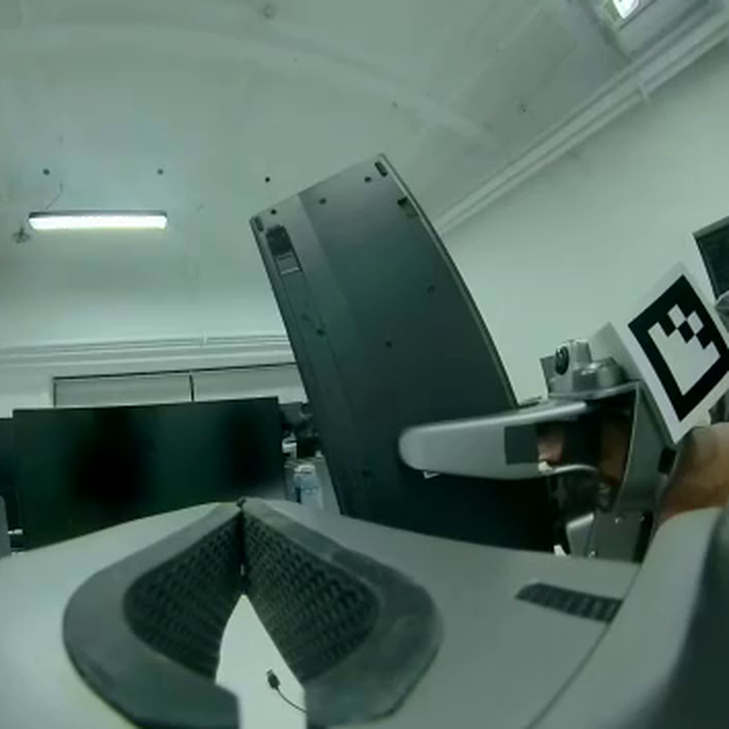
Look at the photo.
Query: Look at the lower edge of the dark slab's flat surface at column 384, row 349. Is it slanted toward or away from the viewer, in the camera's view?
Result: toward the viewer
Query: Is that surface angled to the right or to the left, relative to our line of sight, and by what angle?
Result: 2 deg to the left
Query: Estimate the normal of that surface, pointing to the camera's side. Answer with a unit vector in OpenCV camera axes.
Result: (-0.10, -0.14, -0.98)
